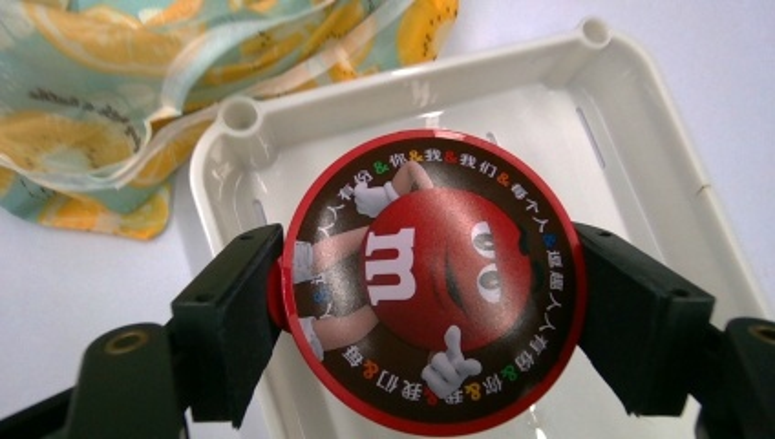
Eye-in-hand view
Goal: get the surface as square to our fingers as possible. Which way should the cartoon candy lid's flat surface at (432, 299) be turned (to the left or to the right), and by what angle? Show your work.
Normal (right, down, forward): x=0.01, y=-0.17, z=-0.99
Fingers: x=-0.01, y=-0.31, z=0.95
Result: 0°
